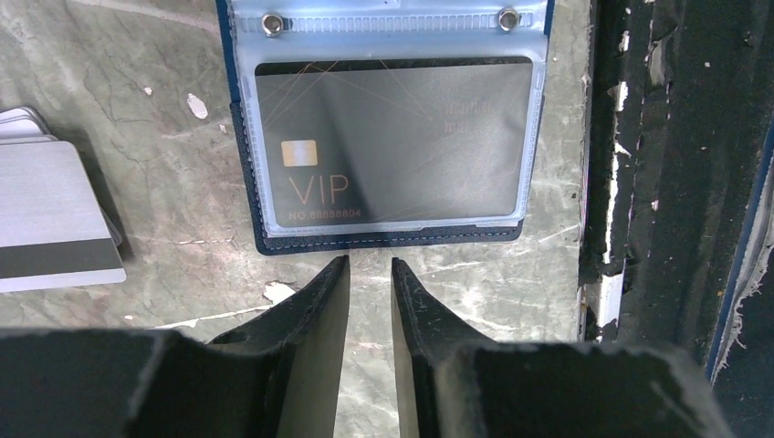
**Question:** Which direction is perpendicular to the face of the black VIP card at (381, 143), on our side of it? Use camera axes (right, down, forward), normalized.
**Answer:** (0.09, 0.40, -0.91)

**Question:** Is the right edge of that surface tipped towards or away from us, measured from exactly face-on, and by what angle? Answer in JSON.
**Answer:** {"direction": "away", "degrees": 4}

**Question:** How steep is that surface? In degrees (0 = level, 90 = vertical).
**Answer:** 2 deg

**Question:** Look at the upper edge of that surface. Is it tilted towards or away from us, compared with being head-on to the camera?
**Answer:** towards

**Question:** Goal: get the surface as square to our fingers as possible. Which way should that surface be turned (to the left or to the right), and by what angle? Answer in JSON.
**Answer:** {"turn": "left", "degrees": 6}

